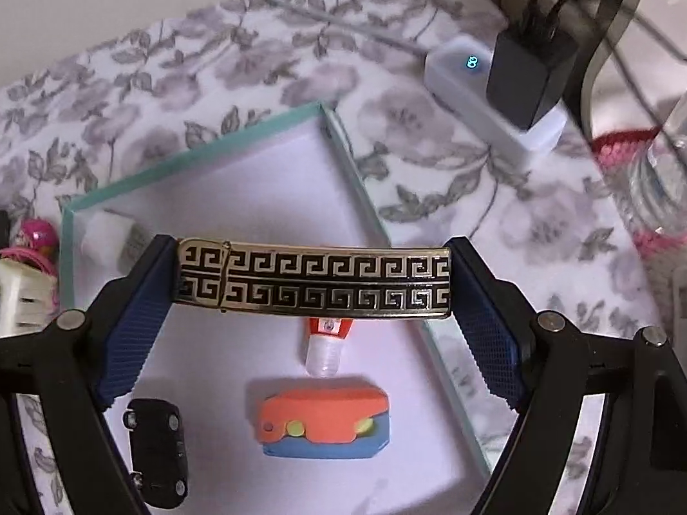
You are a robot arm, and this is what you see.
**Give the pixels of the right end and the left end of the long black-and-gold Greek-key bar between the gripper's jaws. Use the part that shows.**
450,281 and 175,273

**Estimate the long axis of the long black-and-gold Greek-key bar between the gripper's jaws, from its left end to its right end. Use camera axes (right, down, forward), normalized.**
x=1.00, y=0.02, z=0.01

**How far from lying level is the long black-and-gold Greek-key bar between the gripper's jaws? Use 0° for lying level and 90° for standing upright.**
8 degrees

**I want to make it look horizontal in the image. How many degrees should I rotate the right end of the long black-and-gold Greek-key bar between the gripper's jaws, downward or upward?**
turn it up by 2 degrees

